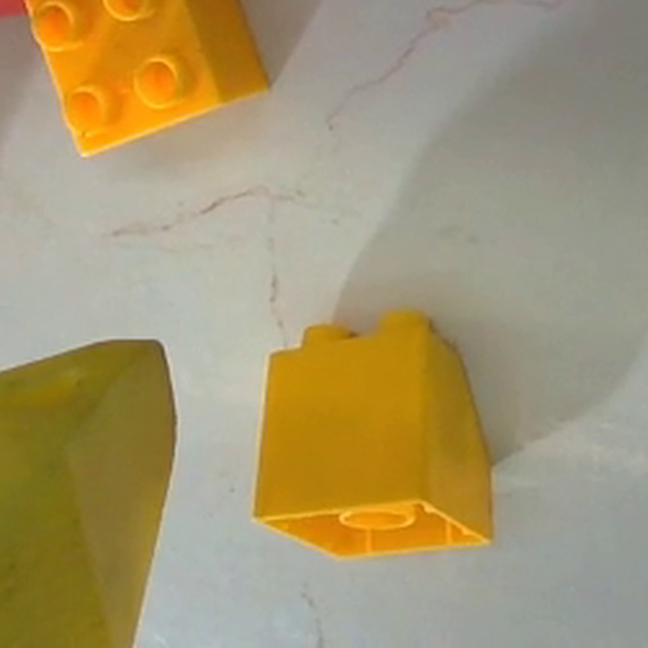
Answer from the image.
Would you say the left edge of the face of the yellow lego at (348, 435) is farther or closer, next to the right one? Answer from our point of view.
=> farther
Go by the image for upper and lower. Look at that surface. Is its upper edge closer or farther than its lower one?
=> farther
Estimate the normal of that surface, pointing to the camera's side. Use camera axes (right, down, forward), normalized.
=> x=-0.44, y=-0.39, z=-0.81
